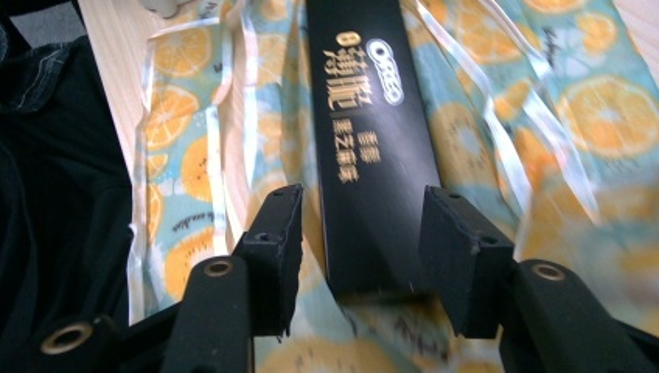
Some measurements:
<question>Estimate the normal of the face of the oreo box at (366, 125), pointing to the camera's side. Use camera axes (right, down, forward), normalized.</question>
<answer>[-0.08, -0.36, -0.93]</answer>
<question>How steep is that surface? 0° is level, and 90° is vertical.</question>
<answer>3 degrees</answer>
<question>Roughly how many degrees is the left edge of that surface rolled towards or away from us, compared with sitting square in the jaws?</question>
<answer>5 degrees away</answer>
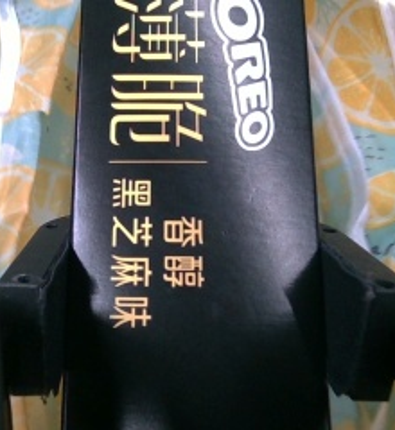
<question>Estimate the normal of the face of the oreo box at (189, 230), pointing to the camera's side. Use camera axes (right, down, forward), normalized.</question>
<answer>[0.11, -0.18, -0.98]</answer>
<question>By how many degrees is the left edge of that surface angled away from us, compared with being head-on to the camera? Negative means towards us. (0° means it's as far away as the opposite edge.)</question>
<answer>-5</answer>
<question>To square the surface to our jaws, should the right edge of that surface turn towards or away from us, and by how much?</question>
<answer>turn it 1 degree away from us</answer>
